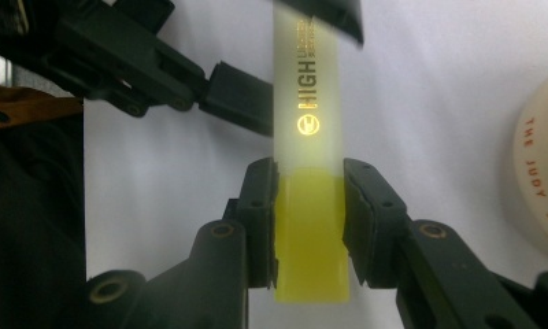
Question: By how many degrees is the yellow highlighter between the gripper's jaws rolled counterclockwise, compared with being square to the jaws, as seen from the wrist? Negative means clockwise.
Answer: 0

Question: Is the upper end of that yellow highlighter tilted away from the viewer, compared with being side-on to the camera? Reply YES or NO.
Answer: YES

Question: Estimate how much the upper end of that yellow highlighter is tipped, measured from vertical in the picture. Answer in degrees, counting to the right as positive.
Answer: -1

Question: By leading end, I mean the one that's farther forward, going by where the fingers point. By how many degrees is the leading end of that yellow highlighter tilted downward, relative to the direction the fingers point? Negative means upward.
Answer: -62

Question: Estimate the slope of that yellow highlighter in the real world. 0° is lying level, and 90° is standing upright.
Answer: 4°

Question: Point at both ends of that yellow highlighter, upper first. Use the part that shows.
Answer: 307,1 and 310,302

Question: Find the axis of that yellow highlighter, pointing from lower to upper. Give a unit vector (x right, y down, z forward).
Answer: (0.01, -0.98, 0.17)

